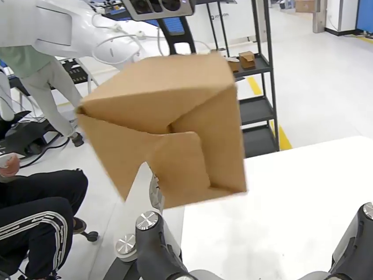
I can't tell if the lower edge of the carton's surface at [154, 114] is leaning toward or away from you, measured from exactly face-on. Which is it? away from me
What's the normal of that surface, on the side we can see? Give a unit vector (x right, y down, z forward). (-0.07, 0.46, -0.89)
